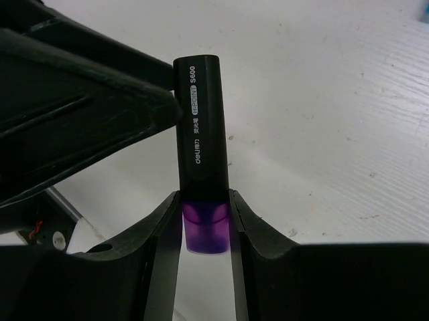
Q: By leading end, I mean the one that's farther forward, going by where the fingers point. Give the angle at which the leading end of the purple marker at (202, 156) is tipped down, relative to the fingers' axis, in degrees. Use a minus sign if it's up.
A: -46
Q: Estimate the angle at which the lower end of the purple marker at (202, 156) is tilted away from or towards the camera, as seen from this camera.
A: 5° away
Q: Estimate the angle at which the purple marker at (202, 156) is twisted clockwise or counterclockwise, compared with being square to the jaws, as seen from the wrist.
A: 3° counterclockwise
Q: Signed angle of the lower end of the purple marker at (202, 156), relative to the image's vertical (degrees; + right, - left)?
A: 3
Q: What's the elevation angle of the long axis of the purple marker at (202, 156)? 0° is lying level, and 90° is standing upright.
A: 5°
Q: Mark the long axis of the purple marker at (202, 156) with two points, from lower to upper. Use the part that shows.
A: (207, 254) and (196, 55)
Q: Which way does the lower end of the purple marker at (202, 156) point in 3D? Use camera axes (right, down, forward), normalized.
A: [0.05, 0.99, 0.09]
